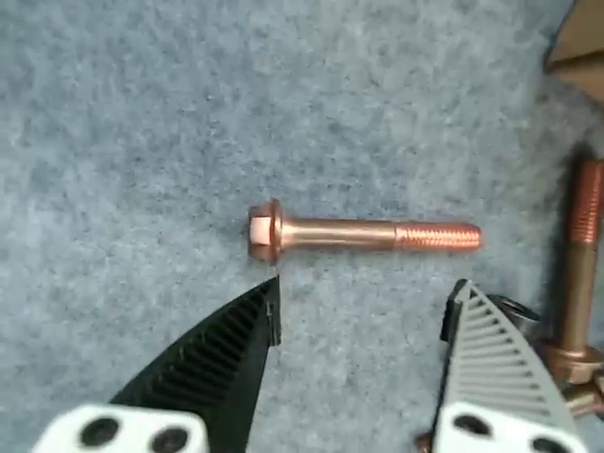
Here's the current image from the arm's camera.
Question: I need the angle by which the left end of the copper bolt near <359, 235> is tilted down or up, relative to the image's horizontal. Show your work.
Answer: Ends: left <249, 232>; right <480, 237>
Result: Up by 1°.

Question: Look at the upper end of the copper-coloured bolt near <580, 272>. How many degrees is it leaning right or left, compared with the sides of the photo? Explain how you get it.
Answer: Ends: upper <592, 160>; lower <566, 384>
Result: Right by 7°.

